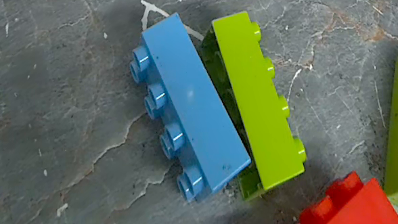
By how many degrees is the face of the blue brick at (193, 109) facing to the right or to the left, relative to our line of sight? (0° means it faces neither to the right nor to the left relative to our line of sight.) to the right by 10 deg
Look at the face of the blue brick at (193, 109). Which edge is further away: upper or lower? the upper edge
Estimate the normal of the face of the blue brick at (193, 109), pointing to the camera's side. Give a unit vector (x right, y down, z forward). (0.18, -0.23, -0.96)
